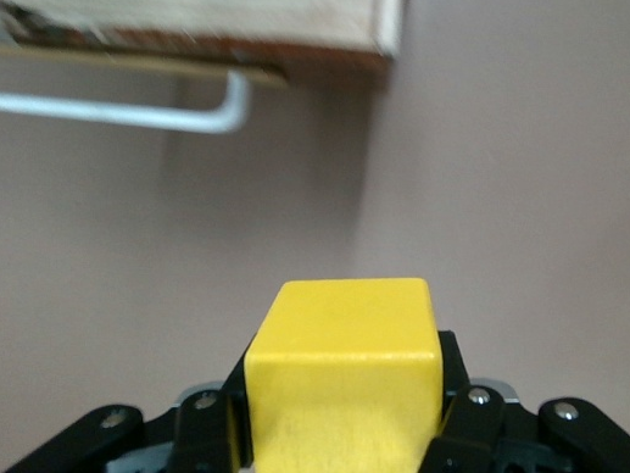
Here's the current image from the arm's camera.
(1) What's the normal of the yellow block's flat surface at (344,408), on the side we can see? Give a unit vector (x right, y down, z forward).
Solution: x=-0.15, y=0.24, z=-0.96
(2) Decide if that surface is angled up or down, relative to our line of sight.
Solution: down
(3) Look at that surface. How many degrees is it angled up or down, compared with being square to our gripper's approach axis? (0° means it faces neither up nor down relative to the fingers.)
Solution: down by 1°
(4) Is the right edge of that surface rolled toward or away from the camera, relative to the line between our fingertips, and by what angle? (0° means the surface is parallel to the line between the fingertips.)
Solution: toward the camera by 1°
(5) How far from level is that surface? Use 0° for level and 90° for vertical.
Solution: 10°
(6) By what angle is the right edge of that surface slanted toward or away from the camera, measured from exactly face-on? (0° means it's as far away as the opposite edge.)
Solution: toward the camera by 6°
